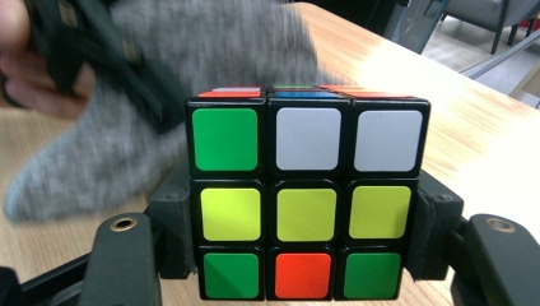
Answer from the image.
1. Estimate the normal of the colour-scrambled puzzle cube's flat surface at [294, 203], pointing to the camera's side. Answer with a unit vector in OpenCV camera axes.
[0.02, 0.26, -0.97]
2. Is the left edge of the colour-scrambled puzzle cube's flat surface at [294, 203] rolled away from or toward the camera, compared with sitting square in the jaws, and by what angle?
1 deg toward
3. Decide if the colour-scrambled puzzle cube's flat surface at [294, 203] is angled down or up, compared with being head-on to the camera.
down
